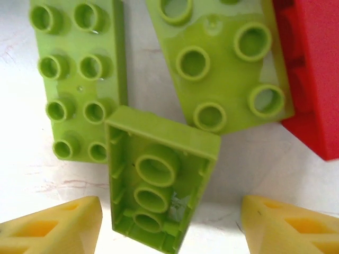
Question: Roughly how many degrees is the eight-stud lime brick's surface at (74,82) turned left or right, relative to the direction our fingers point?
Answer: 10 degrees left

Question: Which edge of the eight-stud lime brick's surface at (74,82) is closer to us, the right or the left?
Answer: Right

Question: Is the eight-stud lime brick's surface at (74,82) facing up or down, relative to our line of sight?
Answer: Down

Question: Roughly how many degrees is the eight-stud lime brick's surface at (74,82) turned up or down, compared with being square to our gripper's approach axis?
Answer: 8 degrees up

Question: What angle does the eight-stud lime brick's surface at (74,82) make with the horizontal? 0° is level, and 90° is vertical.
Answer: 0 degrees

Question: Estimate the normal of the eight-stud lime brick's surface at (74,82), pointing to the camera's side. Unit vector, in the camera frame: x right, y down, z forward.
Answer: [-0.17, 0.30, -0.94]

